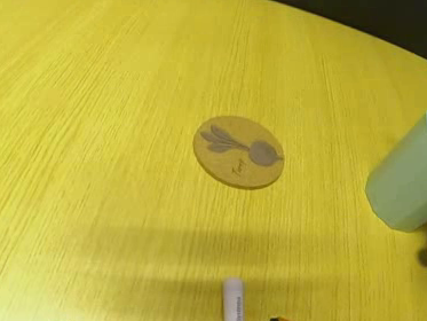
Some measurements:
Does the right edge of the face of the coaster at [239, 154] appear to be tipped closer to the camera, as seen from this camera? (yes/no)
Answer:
No.
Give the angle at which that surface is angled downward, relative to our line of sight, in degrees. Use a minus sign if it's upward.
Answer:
-42
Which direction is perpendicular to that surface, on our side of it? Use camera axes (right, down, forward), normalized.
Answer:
(0.27, -0.62, -0.74)
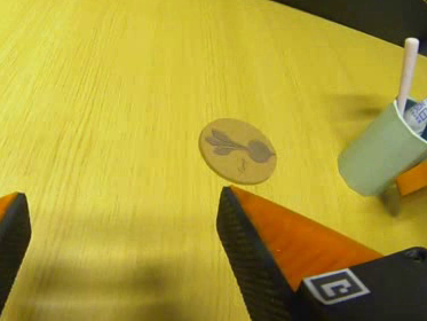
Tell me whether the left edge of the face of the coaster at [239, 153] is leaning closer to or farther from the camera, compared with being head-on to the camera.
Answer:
Closer to the camera.
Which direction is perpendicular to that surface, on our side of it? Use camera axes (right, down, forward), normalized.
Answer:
(0.45, -0.52, -0.73)
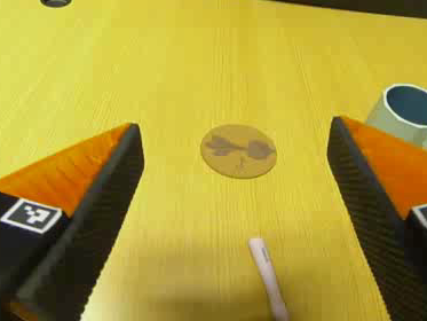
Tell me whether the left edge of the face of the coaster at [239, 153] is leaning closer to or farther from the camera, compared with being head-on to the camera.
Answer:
Closer to the camera.
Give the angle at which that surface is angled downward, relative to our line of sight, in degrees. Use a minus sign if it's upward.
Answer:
-36
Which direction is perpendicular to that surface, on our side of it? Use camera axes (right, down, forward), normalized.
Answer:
(0.18, -0.55, -0.82)
